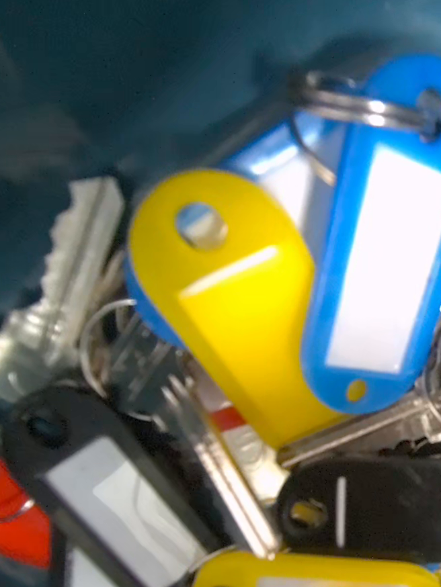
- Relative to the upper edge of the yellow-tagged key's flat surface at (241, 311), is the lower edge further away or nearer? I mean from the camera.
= Further away
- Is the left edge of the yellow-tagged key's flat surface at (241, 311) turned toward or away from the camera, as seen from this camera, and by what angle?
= Away by 5 degrees
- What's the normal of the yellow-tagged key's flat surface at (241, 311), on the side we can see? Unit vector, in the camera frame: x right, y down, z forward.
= [-0.11, 0.32, -0.94]
